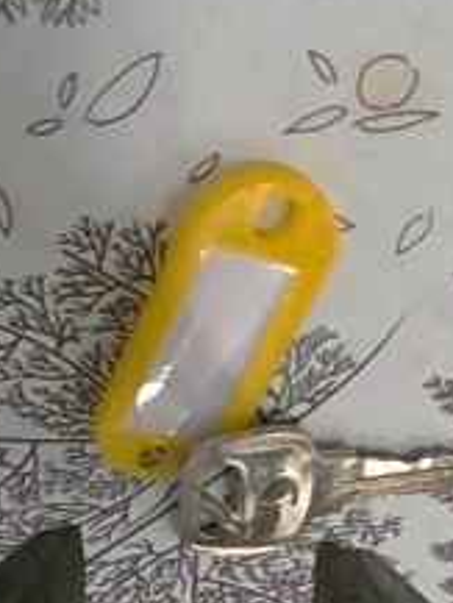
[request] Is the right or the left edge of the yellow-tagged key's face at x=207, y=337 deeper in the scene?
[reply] the right edge
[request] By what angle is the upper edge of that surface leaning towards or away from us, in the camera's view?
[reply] towards us by 34°
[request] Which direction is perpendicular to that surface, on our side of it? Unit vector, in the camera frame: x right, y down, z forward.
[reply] (0.20, 0.53, -0.82)
